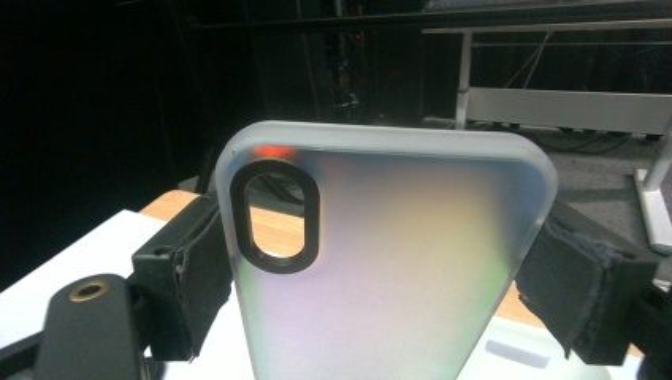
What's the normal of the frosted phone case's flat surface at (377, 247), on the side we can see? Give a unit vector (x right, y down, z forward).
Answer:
[-0.02, 0.54, -0.84]
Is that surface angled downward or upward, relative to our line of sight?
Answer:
downward
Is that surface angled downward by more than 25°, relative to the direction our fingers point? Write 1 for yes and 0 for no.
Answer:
0
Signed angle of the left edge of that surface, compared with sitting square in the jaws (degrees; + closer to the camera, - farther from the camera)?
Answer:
-1
